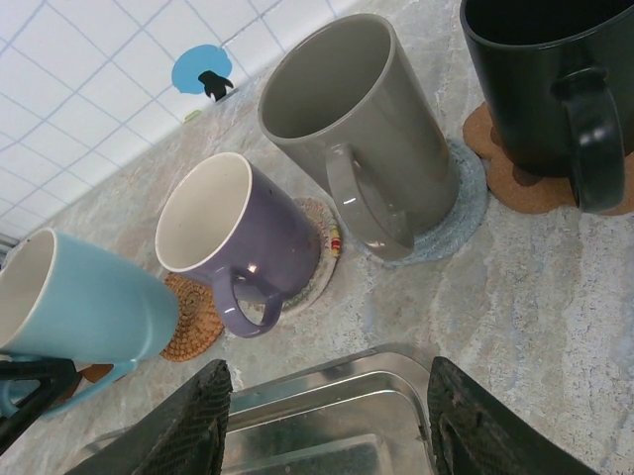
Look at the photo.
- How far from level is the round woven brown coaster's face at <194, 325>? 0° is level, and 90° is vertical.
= 0°
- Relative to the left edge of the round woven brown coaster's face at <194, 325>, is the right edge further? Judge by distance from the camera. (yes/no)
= no
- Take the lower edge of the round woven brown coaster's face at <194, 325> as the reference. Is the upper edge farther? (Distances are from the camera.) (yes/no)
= yes
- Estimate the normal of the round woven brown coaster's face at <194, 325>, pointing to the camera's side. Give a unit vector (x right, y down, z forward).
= (-0.54, -0.43, -0.73)
